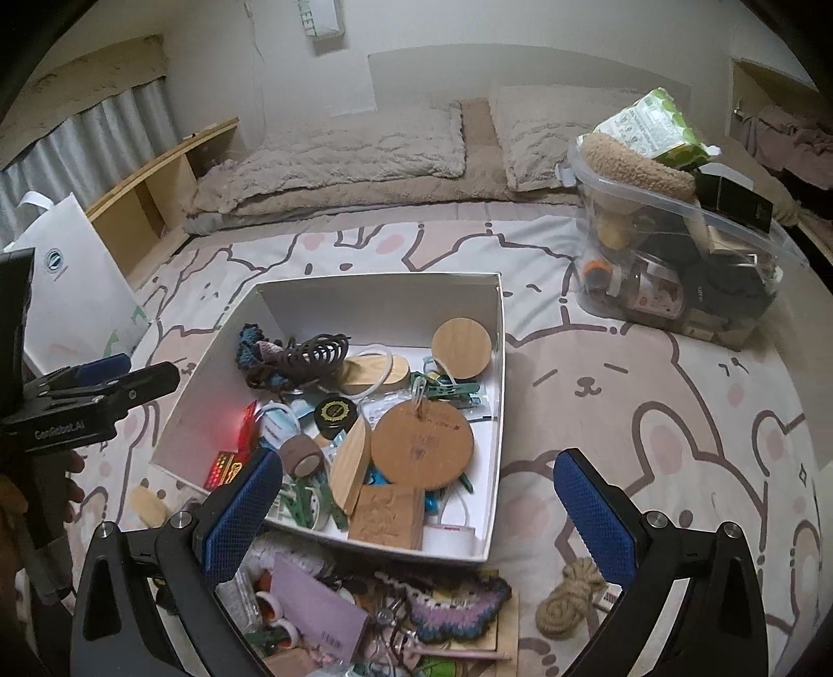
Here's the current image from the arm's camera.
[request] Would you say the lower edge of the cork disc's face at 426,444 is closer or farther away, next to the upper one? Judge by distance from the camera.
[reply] closer
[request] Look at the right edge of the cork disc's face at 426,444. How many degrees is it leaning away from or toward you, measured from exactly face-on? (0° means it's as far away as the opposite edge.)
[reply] 6 deg toward
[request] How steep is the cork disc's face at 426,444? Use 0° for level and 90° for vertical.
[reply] 1 deg
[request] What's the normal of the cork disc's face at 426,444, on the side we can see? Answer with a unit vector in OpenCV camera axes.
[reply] (-0.12, -0.69, -0.72)
